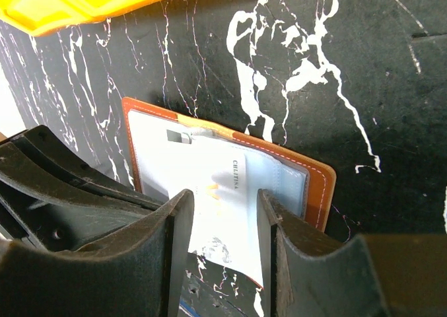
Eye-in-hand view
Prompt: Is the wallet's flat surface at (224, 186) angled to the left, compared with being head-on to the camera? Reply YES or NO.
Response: YES

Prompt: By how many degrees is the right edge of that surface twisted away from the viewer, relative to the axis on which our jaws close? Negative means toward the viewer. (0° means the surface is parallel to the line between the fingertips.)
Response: -39

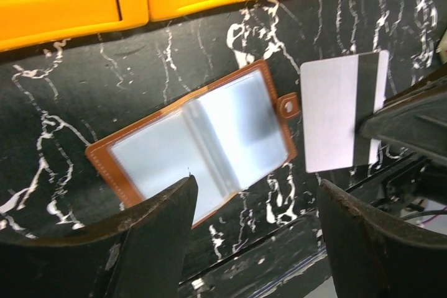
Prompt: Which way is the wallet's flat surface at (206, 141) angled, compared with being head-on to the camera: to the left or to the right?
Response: Right.

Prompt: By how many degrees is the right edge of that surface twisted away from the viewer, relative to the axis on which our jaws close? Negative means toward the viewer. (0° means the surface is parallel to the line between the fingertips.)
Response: 31

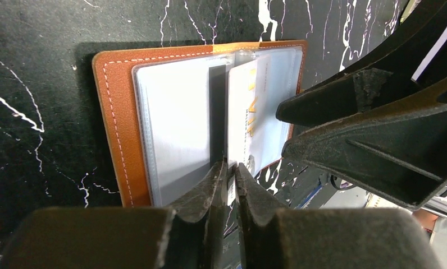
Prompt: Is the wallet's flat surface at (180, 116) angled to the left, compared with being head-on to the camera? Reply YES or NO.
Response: NO

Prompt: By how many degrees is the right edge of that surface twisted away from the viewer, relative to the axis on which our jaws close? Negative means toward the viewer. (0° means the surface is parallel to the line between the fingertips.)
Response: 46

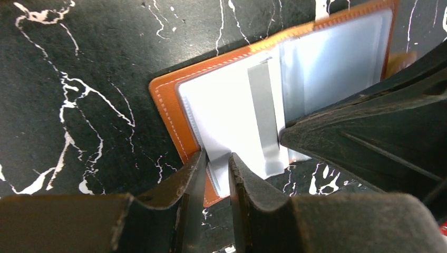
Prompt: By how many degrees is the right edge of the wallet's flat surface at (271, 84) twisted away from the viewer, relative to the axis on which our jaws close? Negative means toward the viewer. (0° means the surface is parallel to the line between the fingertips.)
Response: 18

